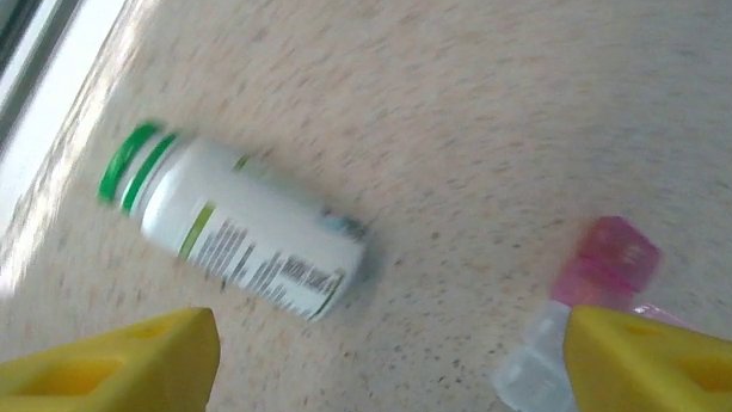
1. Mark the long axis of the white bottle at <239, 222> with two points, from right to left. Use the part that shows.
<351, 286> and <115, 151>
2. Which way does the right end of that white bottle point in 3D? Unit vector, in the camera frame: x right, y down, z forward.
(0.85, 0.50, 0.16)
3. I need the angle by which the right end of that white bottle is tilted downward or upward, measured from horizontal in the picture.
30° down
